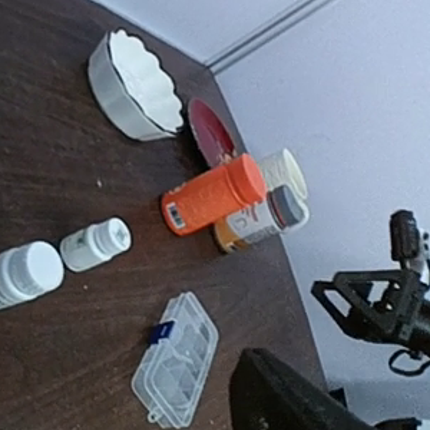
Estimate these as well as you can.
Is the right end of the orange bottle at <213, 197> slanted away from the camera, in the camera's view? no
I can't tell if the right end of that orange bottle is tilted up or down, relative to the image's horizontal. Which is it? up
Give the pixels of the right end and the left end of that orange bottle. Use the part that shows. <260, 172> and <165, 221>
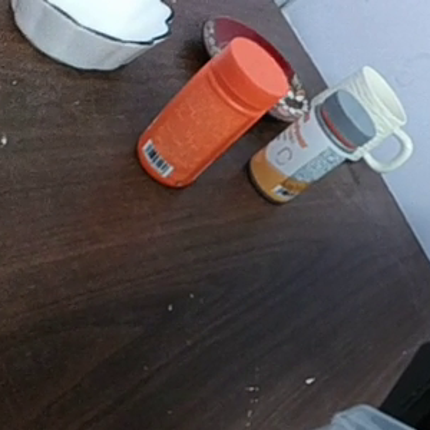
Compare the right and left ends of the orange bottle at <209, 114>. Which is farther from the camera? the left end
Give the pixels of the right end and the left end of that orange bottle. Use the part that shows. <271, 56> and <150, 175>
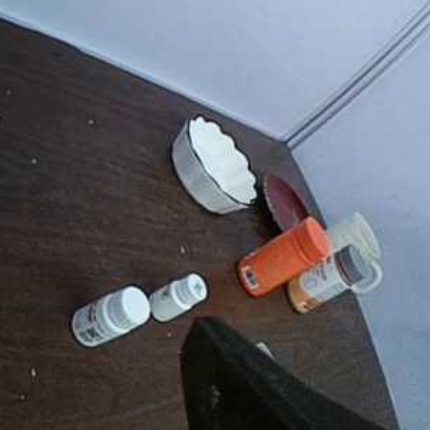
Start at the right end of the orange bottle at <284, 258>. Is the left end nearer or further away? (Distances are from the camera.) further away
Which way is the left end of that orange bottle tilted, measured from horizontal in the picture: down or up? down
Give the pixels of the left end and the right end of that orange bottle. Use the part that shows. <242, 284> and <325, 232>
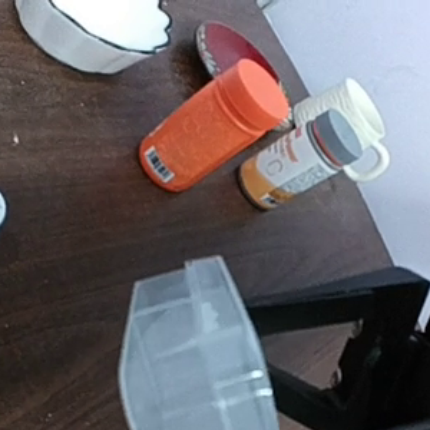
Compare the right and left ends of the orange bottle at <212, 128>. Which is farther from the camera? the left end
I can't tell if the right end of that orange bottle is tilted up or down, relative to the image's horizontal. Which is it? up
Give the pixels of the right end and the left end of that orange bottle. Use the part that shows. <277, 81> and <151, 177>
